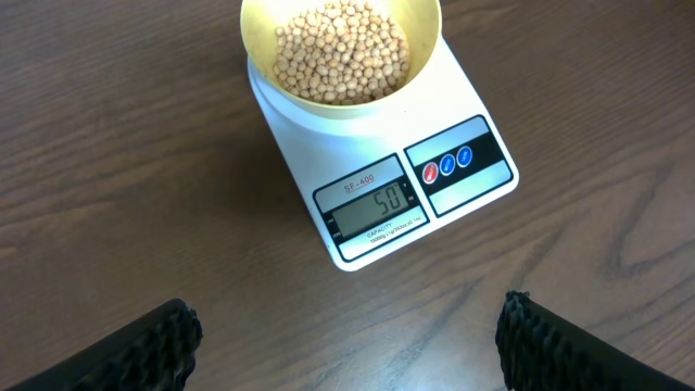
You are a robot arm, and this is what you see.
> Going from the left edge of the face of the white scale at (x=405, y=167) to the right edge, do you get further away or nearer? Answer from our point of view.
further away
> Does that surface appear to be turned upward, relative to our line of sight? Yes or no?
yes
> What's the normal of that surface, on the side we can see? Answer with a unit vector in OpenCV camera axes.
[0.08, -0.13, -0.99]
